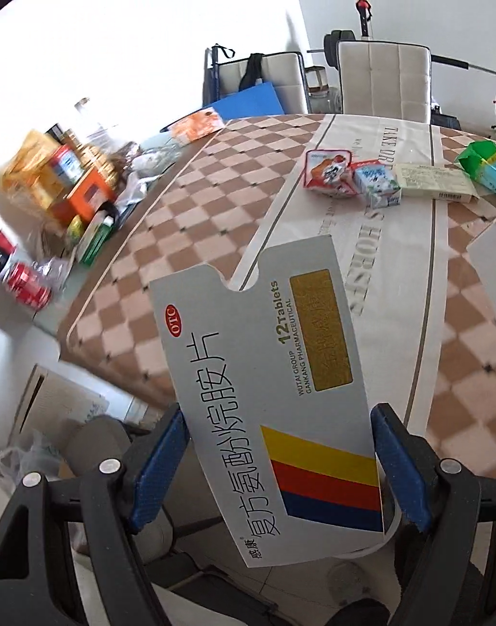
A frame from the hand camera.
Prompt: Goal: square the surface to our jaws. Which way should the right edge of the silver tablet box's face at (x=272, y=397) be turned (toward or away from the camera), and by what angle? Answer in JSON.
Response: {"turn": "away", "degrees": 2}

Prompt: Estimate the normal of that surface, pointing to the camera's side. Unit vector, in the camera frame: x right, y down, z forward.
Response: [-0.13, 0.01, -0.99]

